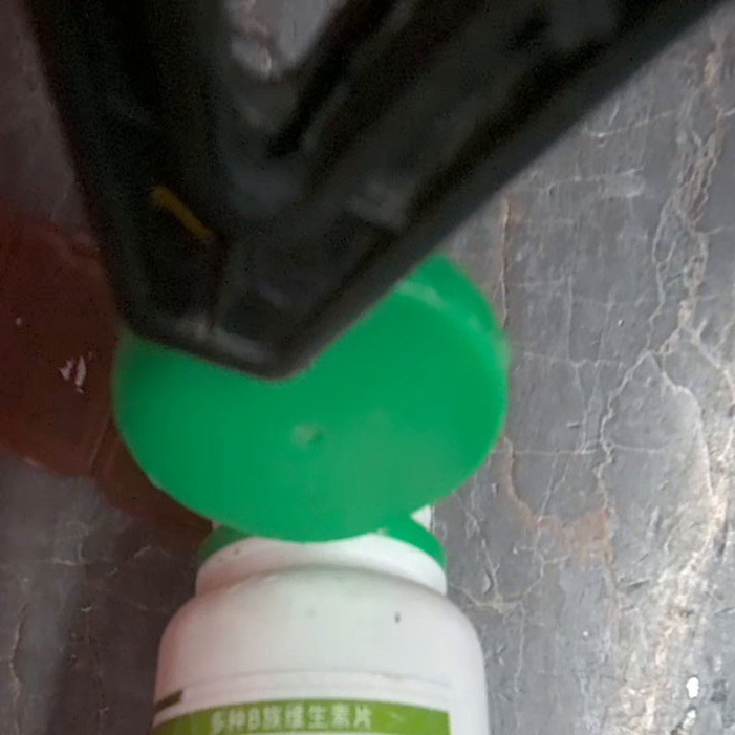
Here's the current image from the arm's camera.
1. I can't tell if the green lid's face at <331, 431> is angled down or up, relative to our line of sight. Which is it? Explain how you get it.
Normal (right, down, forward): (0.04, 0.67, -0.74)
Result: down
